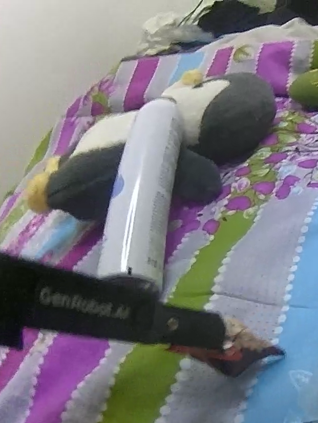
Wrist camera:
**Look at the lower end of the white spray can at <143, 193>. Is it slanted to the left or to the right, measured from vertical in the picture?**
Left.

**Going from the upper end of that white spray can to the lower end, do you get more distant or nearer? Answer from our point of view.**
Nearer.

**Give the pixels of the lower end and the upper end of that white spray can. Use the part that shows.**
<129, 290> and <167, 98>

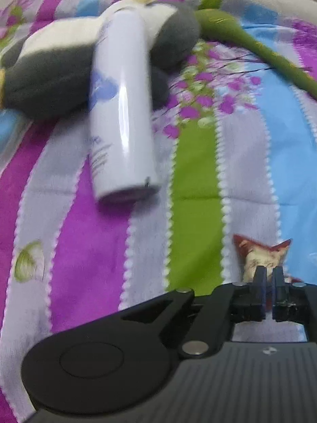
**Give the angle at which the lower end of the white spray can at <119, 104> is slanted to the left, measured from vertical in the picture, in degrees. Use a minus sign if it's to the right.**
-1

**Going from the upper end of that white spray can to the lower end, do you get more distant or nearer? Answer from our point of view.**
Nearer.

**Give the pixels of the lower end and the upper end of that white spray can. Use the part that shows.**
<129, 201> and <124, 7>

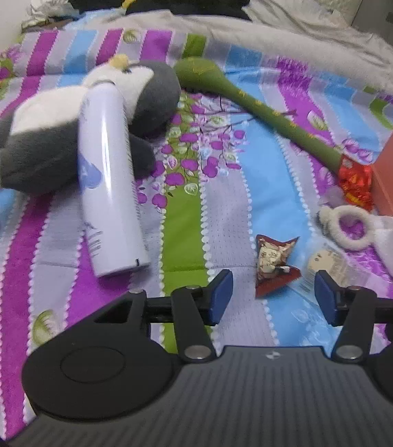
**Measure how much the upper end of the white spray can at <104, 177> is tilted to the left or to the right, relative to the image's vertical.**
5° left.

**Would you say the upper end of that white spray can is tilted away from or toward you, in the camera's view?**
Away.

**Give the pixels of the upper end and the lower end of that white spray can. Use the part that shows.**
<103, 80> and <122, 273>

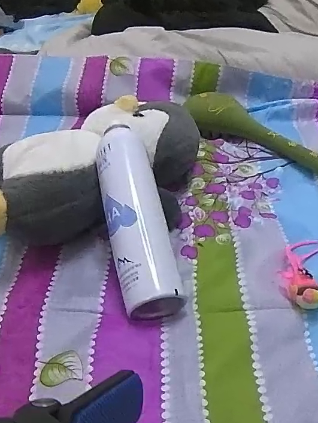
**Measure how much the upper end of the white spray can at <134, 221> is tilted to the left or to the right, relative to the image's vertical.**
12° left.

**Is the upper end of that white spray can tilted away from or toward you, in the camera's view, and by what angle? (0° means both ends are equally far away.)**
33° away.

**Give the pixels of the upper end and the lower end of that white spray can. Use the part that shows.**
<115, 124> and <158, 318>

